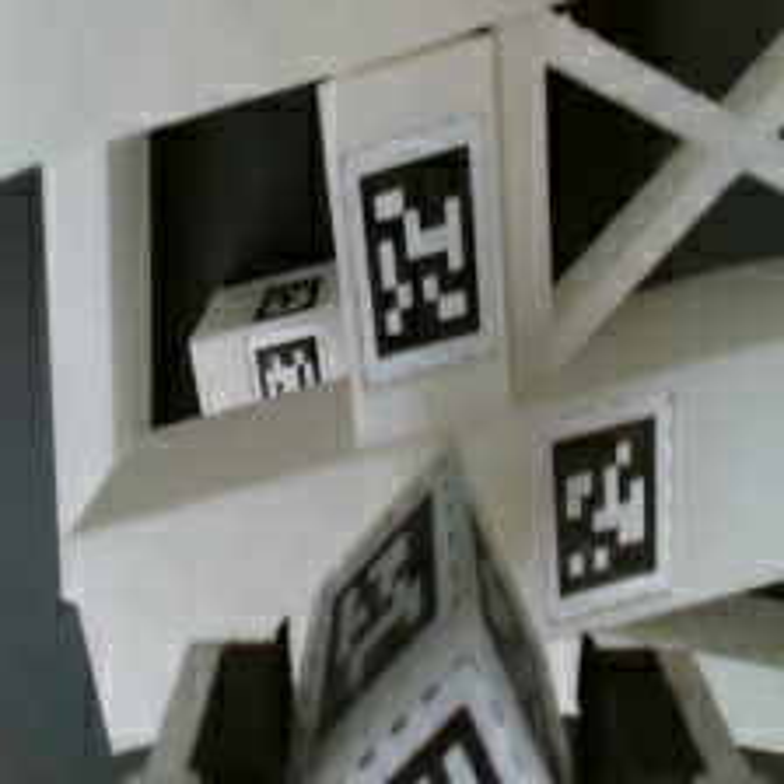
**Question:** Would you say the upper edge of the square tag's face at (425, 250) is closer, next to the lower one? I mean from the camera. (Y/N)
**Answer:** Y

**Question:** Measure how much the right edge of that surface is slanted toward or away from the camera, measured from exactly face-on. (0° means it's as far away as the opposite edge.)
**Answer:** away from the camera by 3°

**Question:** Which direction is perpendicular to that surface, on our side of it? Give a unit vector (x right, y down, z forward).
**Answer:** [0.00, 0.32, -0.95]

